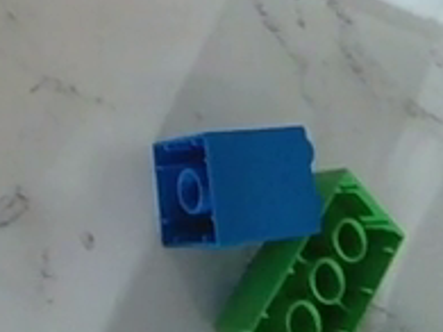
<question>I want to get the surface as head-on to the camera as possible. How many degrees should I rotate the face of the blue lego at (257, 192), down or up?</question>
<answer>turn it down by 4 deg</answer>
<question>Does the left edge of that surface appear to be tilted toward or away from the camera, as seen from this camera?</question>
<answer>toward the camera</answer>
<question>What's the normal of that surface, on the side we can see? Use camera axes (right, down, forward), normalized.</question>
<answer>(0.56, -0.08, -0.83)</answer>
